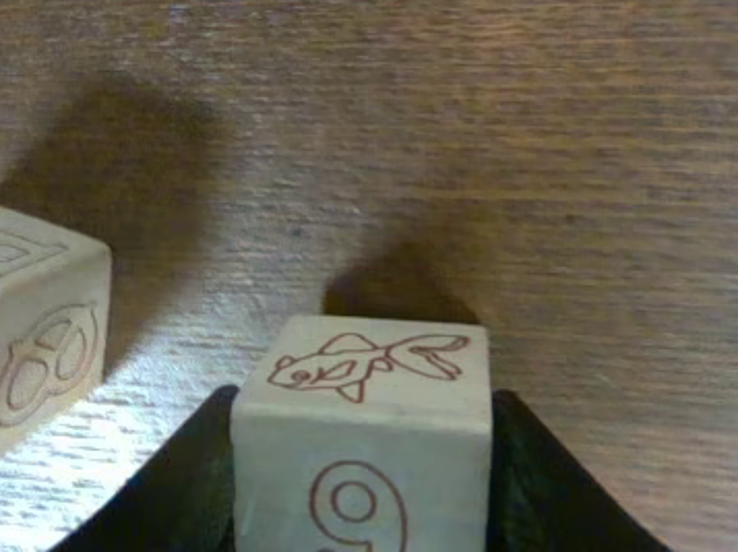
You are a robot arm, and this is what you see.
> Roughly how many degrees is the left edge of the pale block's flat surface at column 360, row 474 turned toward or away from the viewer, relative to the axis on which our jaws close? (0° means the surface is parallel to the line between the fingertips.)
away from the viewer by 6 deg
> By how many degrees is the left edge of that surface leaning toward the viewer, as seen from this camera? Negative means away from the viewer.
-7
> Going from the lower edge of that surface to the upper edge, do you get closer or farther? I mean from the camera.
closer
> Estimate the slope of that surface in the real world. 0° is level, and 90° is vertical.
10 deg
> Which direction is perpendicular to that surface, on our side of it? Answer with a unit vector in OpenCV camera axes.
[-0.10, 0.33, -0.94]
